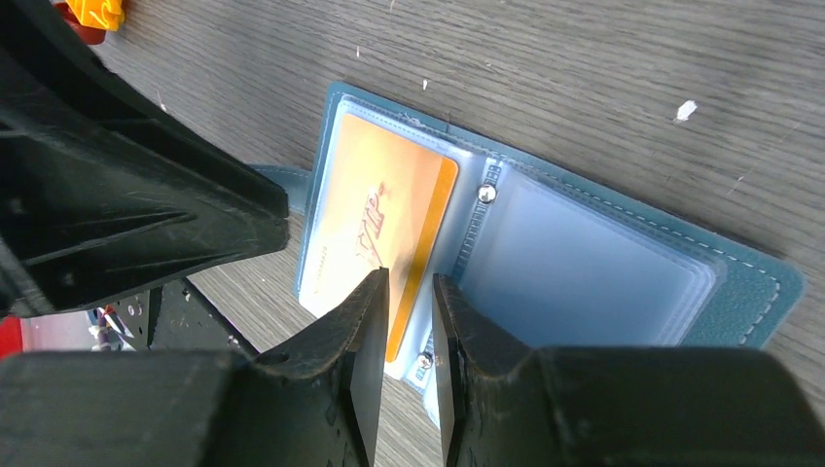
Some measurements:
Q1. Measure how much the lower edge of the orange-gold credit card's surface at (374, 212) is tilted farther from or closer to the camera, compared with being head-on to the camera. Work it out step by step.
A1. Normal (right, down, forward): [-0.60, 0.14, -0.79]
Result: 8° farther.

